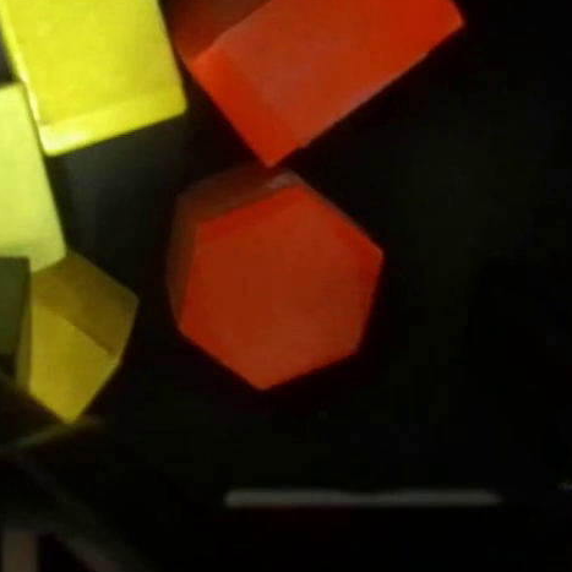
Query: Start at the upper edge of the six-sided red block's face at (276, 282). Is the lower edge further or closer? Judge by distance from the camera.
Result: Further
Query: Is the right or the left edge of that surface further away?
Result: Right
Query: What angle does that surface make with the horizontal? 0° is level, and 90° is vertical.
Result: 4°
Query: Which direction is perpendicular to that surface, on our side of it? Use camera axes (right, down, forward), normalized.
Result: (0.21, 0.37, -0.90)
